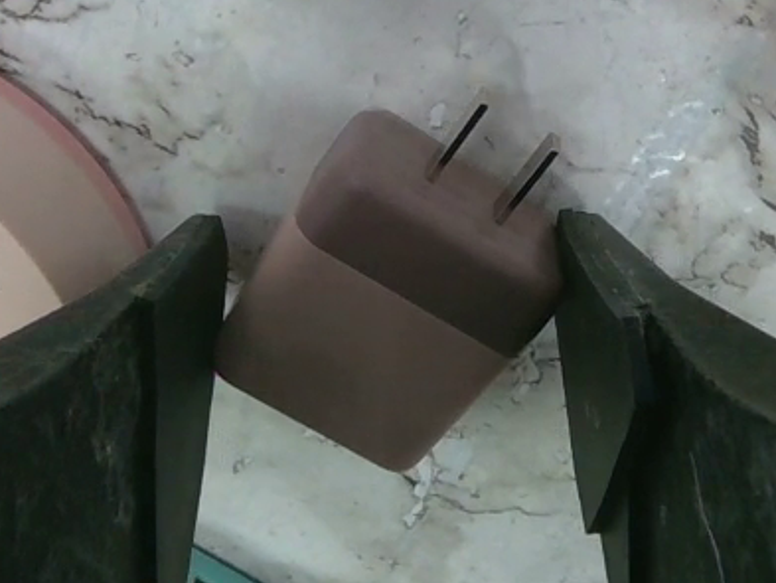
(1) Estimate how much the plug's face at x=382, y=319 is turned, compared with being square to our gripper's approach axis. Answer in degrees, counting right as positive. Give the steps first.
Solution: Normal (right, down, forward): [-0.08, 0.52, -0.85]
Fingers: [0.02, -0.88, 0.48]
Result: -3
